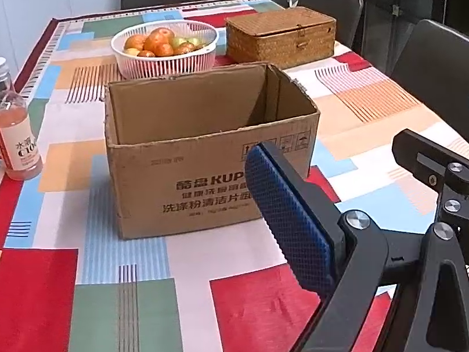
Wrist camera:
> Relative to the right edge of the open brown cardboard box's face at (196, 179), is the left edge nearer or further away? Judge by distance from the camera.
Nearer
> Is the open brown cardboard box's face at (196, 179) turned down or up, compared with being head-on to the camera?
Down
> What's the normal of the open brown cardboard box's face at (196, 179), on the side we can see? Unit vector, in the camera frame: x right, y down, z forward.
x=0.28, y=0.66, z=-0.70
